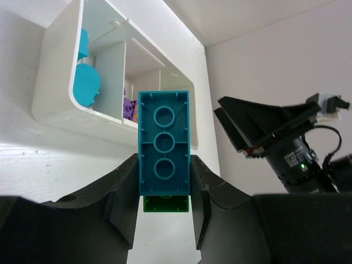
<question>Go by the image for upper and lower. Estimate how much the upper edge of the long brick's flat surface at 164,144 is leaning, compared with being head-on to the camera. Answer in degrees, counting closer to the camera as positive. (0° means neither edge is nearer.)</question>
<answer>-7</answer>
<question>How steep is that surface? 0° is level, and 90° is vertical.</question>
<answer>63°</answer>
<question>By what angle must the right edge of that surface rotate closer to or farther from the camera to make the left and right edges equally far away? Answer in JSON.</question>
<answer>{"turn": "farther", "degrees": 6}</answer>
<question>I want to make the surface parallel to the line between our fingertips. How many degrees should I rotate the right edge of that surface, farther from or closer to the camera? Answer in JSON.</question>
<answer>{"turn": "farther", "degrees": 2}</answer>
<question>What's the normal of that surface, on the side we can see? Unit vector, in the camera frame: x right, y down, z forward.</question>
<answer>(-0.05, -0.17, -0.98)</answer>
